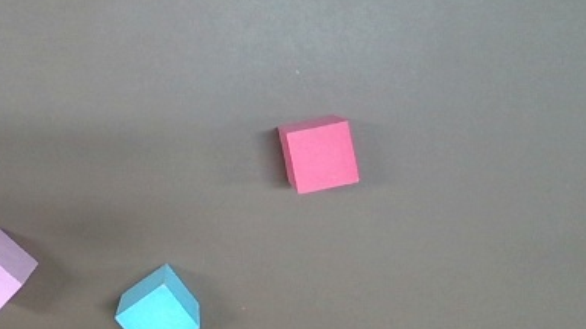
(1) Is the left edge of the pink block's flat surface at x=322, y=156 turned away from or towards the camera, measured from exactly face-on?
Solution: Towards
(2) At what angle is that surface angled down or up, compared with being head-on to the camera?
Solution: 8° down
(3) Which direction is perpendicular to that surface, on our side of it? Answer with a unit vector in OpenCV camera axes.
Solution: (0.17, 0.15, -0.97)
